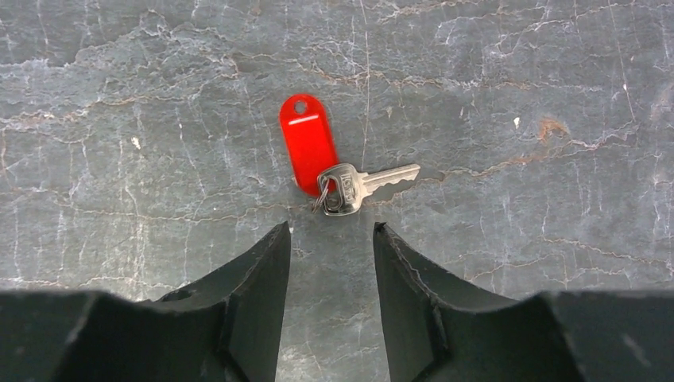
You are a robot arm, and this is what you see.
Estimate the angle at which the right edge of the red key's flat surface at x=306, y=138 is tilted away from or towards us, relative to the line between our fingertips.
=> away by 7°
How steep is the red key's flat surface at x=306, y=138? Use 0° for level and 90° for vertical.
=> 3°
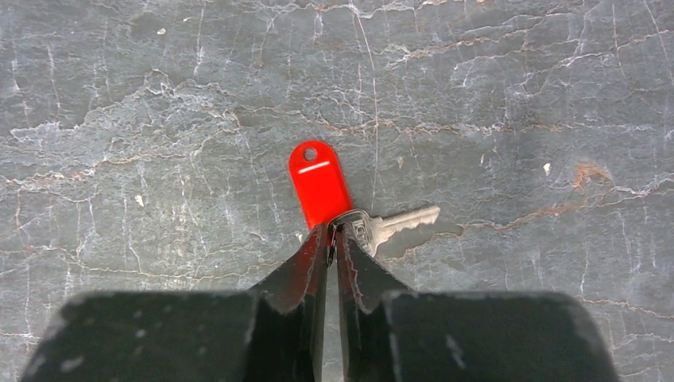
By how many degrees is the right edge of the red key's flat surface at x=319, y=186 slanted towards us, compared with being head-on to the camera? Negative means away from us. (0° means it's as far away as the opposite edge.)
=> 3
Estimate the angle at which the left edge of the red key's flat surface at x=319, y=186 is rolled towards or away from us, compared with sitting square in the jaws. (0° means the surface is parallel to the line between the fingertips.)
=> 0°
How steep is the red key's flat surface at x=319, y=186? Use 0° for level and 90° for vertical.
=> 5°
